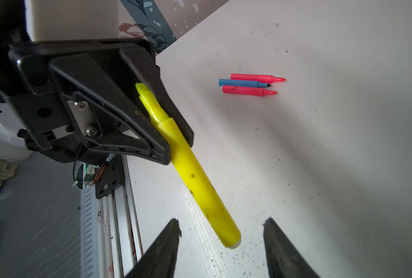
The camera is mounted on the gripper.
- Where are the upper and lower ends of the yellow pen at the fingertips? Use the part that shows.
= column 139, row 82 and column 235, row 247
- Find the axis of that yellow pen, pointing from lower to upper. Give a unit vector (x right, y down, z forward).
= x=-0.53, y=-0.85, z=0.06
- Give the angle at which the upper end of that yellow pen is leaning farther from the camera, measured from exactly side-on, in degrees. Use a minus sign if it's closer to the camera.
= 0
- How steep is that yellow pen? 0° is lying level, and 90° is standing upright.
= 31°
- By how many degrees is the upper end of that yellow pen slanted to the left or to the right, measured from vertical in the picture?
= 30° left
